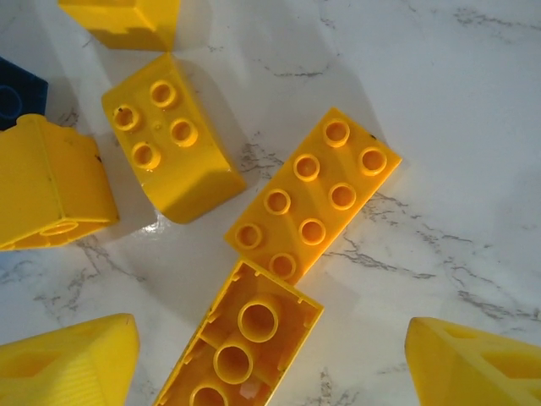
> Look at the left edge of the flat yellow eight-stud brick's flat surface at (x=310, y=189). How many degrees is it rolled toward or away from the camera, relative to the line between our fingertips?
away from the camera by 8 degrees
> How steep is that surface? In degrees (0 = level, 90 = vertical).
1 degree
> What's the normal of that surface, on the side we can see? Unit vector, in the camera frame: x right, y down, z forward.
(-0.15, -0.08, -0.99)
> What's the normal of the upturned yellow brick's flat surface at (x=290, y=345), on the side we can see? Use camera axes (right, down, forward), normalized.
(-0.24, -0.12, -0.96)
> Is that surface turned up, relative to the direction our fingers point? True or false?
true
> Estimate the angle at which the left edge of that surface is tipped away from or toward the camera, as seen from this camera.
away from the camera by 11 degrees
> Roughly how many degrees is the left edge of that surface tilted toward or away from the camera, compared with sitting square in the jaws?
away from the camera by 13 degrees
